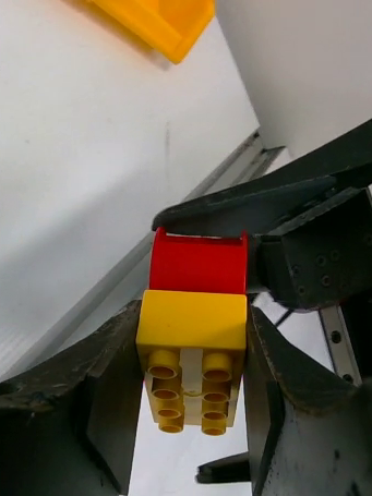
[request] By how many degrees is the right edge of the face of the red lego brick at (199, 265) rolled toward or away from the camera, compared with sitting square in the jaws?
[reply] 2 deg away
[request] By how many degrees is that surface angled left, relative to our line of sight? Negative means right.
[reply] 0
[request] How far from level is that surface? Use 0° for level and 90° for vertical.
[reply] 51 deg
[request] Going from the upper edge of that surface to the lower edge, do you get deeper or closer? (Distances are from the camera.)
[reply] closer
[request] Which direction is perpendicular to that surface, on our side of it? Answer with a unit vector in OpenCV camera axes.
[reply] (-0.02, -0.30, -0.95)
